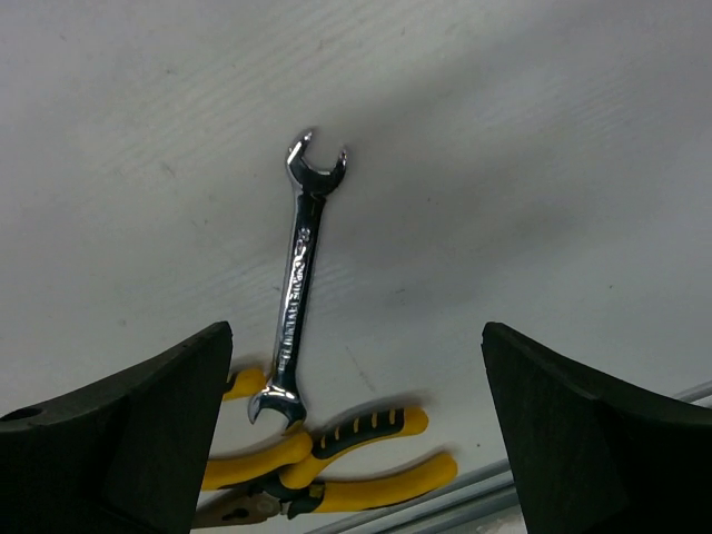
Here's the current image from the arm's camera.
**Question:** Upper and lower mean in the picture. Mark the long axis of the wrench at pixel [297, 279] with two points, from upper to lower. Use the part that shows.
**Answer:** [321, 132] and [273, 430]

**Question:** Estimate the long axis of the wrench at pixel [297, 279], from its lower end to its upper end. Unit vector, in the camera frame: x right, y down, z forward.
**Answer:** [0.19, -0.92, -0.34]

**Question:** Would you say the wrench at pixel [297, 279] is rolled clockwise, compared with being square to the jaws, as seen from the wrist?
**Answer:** Yes.

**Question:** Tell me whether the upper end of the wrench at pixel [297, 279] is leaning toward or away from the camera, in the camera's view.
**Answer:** Toward.

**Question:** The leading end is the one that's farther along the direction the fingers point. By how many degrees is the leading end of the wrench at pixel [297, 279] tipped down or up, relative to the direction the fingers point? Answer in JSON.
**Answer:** {"direction": "up", "degrees": 62}

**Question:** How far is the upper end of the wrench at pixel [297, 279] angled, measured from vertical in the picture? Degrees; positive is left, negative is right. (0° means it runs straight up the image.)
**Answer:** -9

